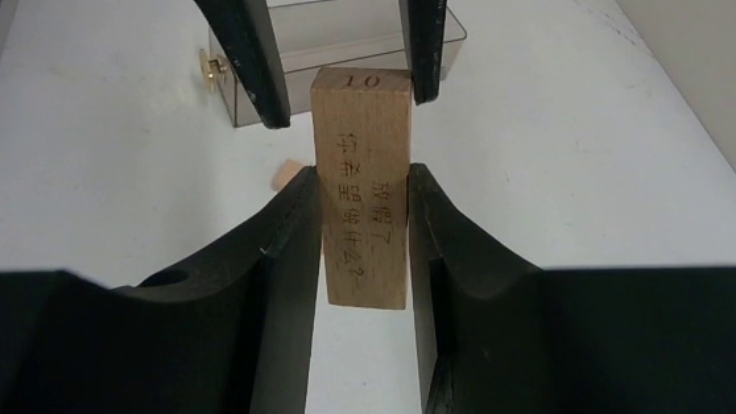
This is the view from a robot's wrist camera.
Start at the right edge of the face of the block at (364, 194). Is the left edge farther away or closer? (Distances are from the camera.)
Farther away
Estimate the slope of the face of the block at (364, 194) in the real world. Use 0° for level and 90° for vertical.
67 degrees
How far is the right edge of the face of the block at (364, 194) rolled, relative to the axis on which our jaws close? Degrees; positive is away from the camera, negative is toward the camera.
-6
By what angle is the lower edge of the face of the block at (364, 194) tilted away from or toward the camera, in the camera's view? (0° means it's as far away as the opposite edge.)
Away from the camera by 35 degrees
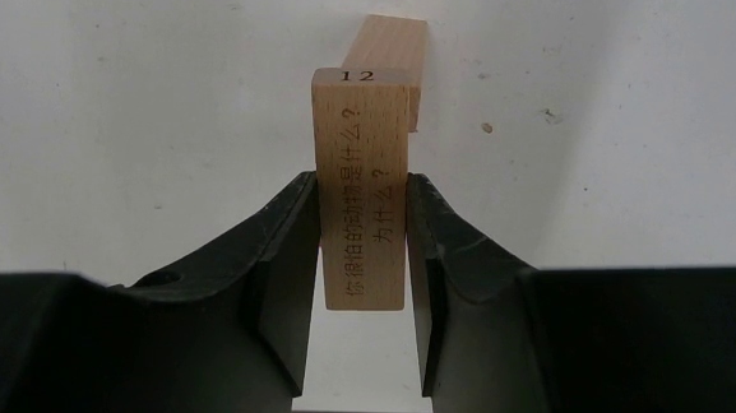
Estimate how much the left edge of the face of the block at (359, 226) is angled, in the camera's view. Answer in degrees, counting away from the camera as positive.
1
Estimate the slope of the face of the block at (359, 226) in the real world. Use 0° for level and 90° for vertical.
8 degrees
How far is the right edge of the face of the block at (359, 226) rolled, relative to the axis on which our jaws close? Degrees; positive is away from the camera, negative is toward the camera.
2
